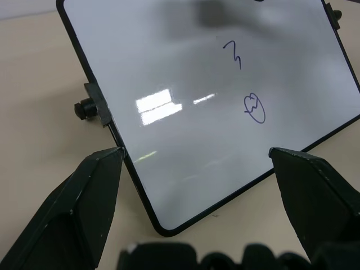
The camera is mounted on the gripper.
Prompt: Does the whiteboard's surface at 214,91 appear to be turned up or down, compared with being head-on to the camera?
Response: Up.

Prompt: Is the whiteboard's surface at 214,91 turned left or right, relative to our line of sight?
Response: Right.

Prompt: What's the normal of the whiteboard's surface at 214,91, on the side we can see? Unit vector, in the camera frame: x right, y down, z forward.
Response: x=0.33, y=-0.14, z=-0.94

